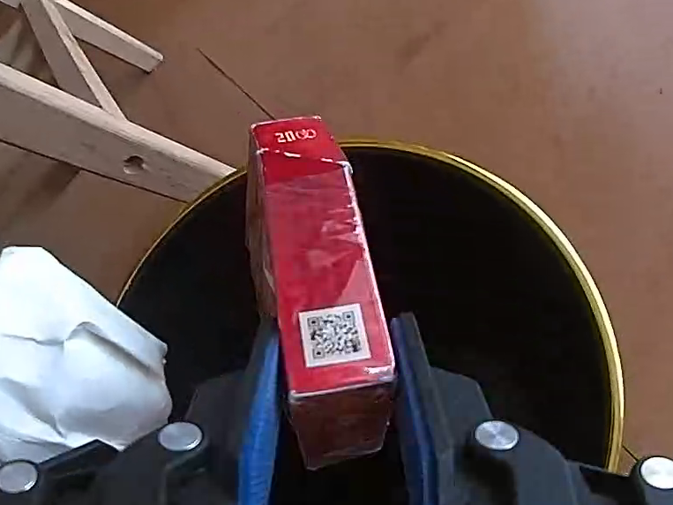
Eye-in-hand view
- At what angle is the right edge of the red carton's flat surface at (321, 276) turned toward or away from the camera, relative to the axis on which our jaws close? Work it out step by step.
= Normal (right, down, forward): (-0.04, -0.57, -0.82)
Line between the fingertips: (1.00, 0.00, 0.00)
Result: Toward by 2 deg.
